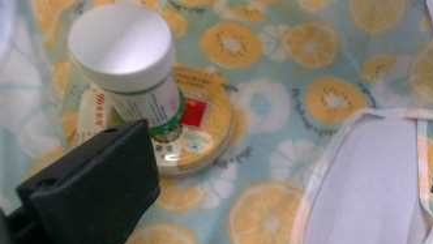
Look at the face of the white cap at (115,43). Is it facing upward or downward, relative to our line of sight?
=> Up
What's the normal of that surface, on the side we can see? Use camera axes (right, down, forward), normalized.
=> (-0.01, -0.49, -0.87)
